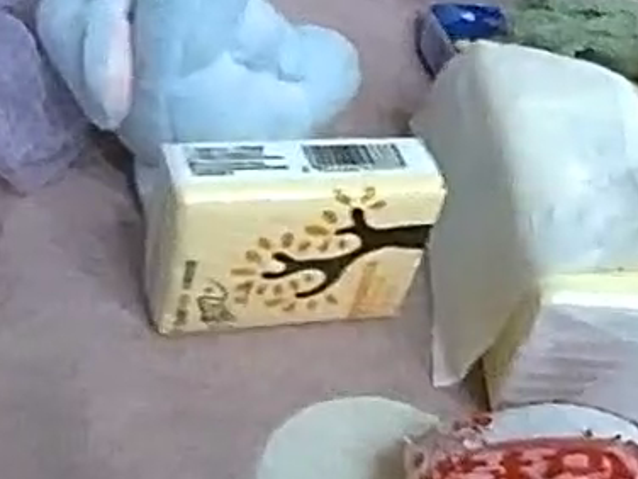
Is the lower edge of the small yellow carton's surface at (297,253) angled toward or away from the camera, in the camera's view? Away.
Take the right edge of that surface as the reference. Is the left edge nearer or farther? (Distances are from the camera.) Nearer.
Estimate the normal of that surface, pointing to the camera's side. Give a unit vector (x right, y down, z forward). [0.28, 0.64, -0.71]
